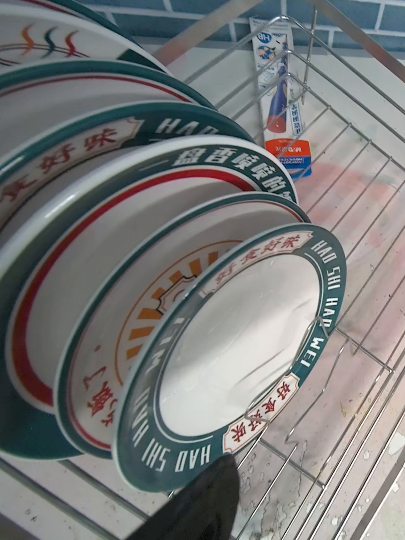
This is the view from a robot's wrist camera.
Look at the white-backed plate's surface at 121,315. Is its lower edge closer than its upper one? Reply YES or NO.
NO
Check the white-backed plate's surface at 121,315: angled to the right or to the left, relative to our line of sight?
right
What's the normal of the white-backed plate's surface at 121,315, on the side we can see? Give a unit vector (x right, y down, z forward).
[0.54, 0.33, -0.77]
